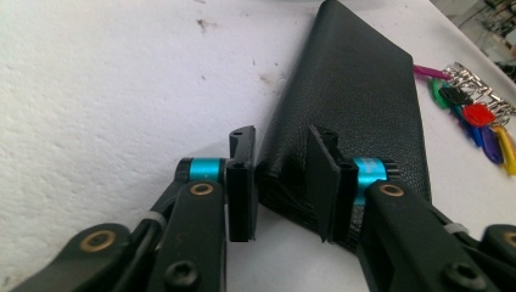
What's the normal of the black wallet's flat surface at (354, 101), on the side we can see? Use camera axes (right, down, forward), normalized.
(0.41, -0.46, -0.79)
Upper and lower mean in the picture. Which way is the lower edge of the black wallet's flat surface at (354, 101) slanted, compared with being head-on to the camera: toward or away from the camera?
toward the camera
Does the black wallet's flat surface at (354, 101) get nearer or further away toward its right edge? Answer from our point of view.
further away
